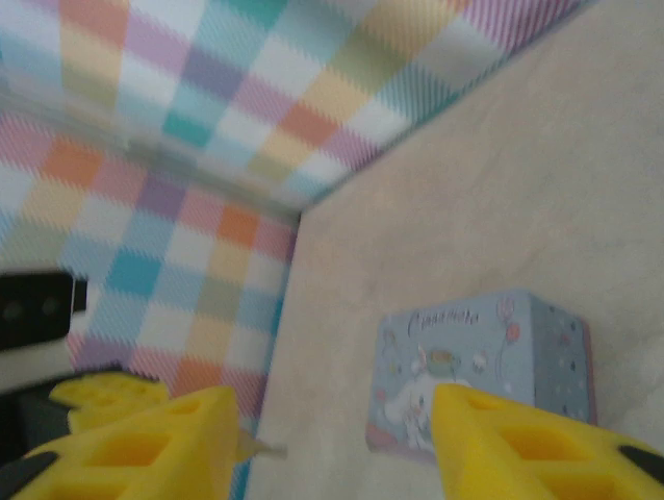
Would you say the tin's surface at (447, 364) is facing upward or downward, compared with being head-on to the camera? Upward.
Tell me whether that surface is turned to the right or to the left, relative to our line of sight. To the left.
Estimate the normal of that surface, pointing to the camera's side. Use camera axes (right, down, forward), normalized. (-0.84, -0.32, -0.44)
